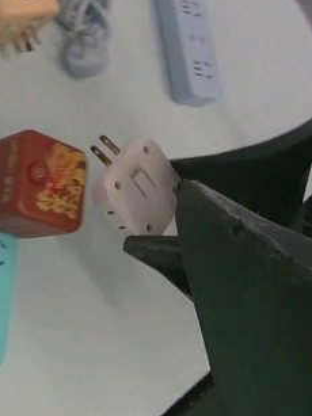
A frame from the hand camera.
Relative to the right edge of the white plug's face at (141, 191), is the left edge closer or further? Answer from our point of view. Closer.
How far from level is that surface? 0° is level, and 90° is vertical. 5°.
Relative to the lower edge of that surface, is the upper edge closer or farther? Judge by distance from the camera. Farther.
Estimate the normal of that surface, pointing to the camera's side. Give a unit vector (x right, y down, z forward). x=0.70, y=-0.18, z=-0.69
